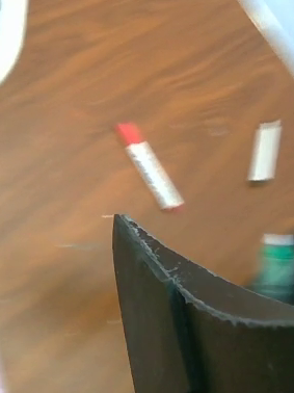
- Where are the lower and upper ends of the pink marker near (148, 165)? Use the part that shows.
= (175, 209) and (121, 122)
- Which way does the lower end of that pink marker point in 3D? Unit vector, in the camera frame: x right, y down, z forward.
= x=0.51, y=0.86, z=0.07
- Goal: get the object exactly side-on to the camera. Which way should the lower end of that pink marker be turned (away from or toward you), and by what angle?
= 0°
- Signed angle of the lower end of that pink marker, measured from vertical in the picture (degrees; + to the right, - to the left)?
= 32
